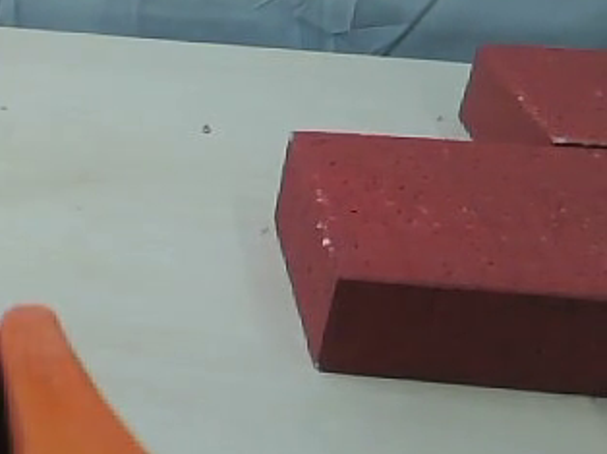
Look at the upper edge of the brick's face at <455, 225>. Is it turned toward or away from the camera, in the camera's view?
Away
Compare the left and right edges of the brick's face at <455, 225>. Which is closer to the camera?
Left
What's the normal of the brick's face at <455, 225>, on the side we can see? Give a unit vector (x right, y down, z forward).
[0.18, -0.82, -0.54]
